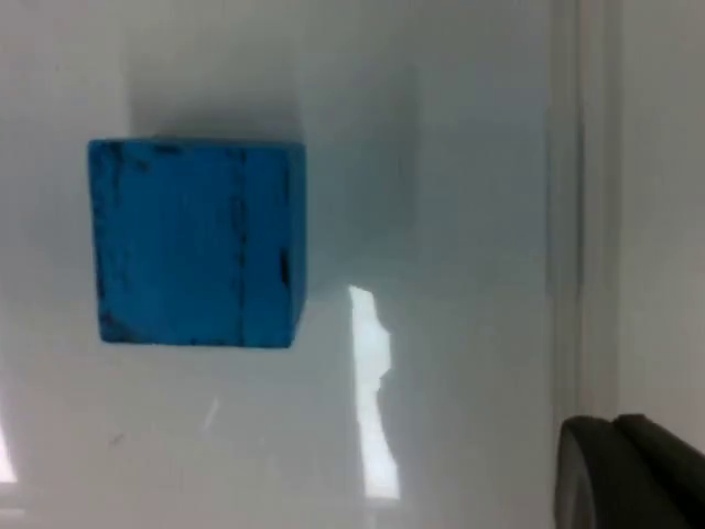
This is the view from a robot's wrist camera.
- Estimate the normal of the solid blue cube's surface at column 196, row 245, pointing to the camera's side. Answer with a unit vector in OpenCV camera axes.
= x=-0.02, y=0.12, z=-0.99
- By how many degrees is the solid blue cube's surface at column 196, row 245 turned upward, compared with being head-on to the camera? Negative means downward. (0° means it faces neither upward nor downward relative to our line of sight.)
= -5
